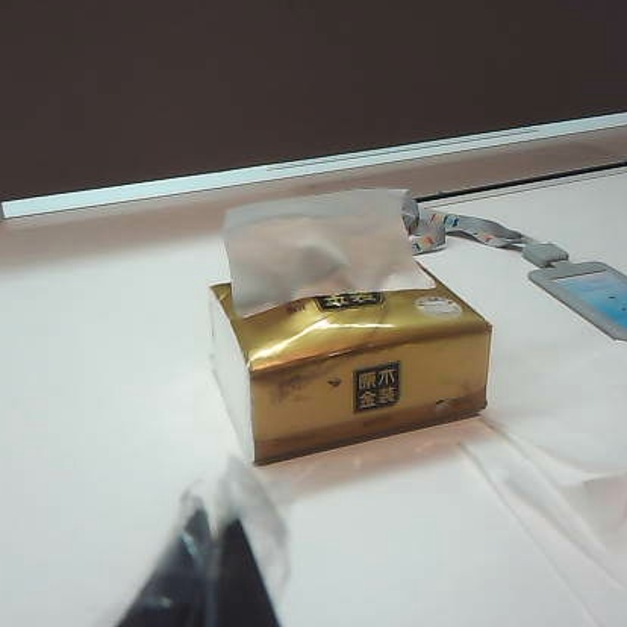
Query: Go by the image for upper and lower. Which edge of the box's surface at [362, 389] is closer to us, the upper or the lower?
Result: Upper.
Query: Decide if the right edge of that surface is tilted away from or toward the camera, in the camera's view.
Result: Away.
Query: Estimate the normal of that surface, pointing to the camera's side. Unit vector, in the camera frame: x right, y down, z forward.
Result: [0.35, 0.44, -0.83]
